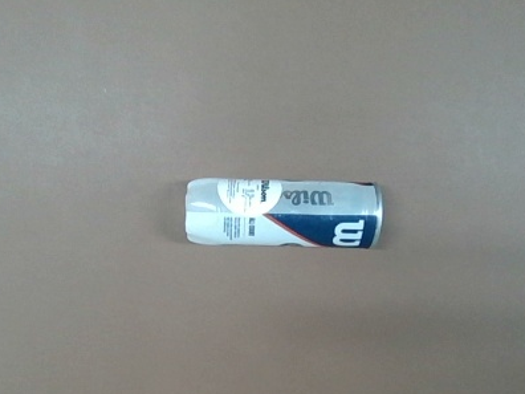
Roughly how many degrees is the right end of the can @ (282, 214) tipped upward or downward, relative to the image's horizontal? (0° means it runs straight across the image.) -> Down by 1°
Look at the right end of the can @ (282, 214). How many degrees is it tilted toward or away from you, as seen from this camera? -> Away by 5°
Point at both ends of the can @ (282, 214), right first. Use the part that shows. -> (382, 216) and (184, 212)
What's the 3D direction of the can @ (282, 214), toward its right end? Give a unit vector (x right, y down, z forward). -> (1.00, 0.03, 0.05)
